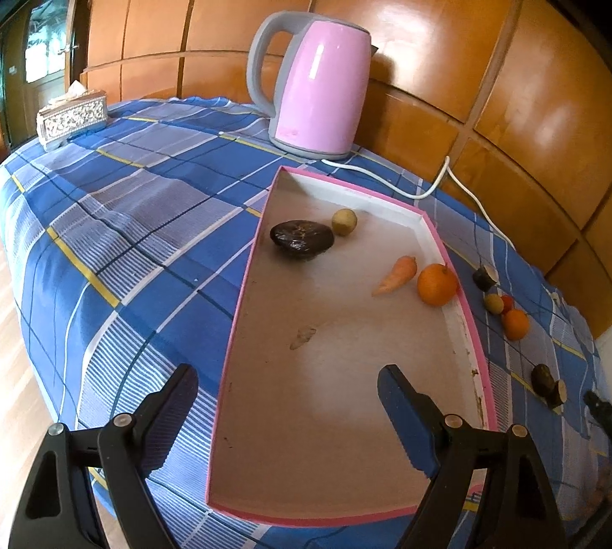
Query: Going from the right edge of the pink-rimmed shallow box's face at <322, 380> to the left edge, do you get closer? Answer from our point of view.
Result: yes
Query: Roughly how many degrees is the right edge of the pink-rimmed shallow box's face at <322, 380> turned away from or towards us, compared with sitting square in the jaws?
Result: 11° away from us
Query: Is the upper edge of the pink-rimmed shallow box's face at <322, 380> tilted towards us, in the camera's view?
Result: no
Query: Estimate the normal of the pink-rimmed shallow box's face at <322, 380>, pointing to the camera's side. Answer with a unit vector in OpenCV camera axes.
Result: x=0.26, y=-0.65, z=-0.72
